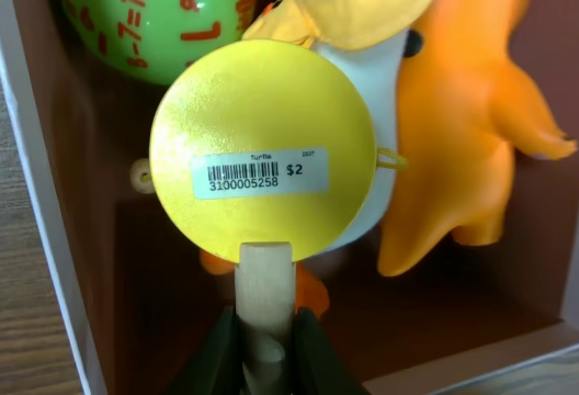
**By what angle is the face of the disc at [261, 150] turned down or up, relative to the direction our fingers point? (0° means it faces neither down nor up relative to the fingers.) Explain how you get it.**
Normal (right, down, forward): [0.12, 0.17, -0.98]
Fingers: [-0.05, -0.44, 0.90]
Result: Up by 16°.

